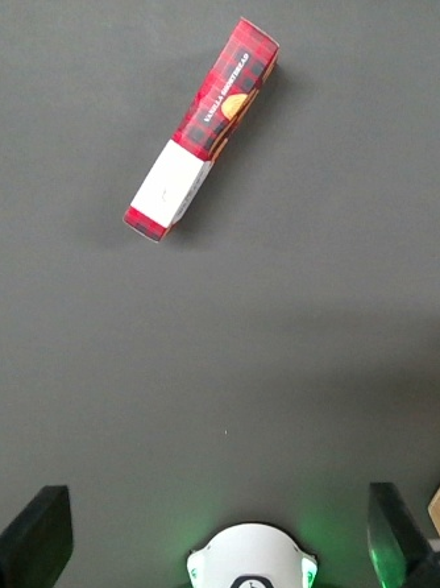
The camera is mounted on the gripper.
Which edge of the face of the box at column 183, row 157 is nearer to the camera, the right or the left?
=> Right
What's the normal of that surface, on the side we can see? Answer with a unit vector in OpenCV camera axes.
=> [-0.07, 0.24, -0.97]
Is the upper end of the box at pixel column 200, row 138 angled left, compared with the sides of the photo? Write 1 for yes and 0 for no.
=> 0
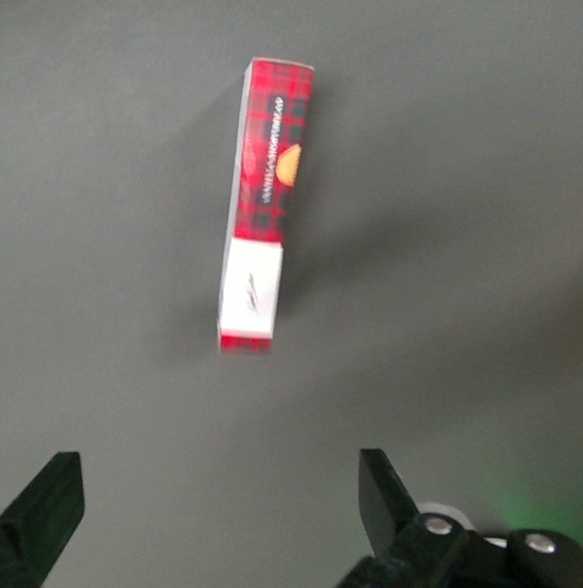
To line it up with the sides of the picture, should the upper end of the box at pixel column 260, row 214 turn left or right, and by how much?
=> Turn it 7° left
